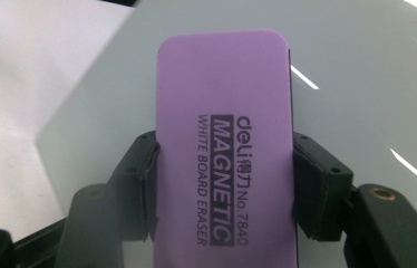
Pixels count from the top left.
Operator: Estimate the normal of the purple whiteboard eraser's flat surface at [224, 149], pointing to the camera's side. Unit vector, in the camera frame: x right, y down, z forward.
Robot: [-0.10, -0.14, -0.99]
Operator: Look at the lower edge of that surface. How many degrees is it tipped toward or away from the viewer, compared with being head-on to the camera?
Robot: Toward the viewer by 5°.
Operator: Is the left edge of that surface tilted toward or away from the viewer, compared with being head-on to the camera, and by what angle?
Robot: Away from the viewer by 2°.
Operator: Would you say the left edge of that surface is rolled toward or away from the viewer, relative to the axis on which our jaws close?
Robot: Away from the viewer.
